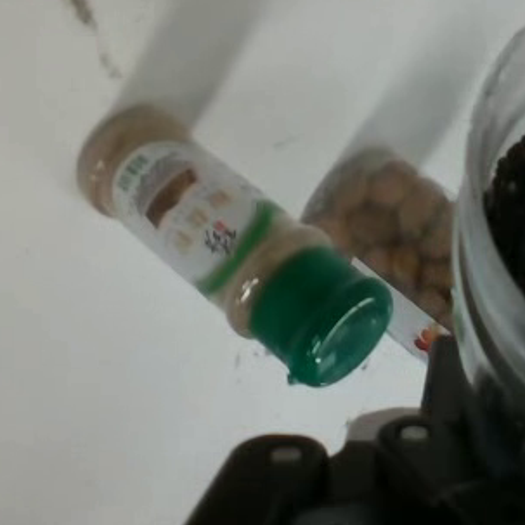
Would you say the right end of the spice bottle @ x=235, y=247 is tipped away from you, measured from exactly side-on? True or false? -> False
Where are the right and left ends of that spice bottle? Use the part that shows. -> x=366, y=356 and x=96, y=130
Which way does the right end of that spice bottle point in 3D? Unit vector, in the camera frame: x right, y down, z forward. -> [0.66, 0.56, -0.50]
